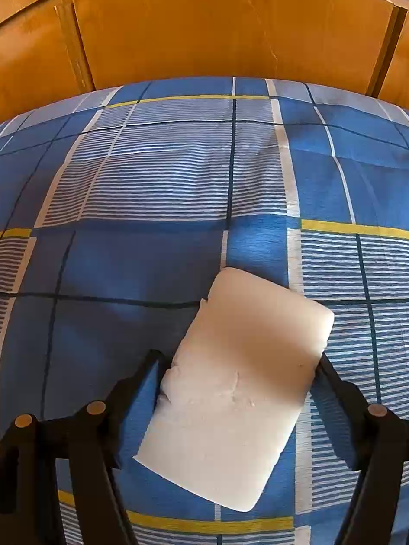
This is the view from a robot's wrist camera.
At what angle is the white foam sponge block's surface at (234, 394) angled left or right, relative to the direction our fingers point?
2° left
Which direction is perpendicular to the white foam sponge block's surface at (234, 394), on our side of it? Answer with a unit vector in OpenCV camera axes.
(-0.13, -0.42, -0.90)
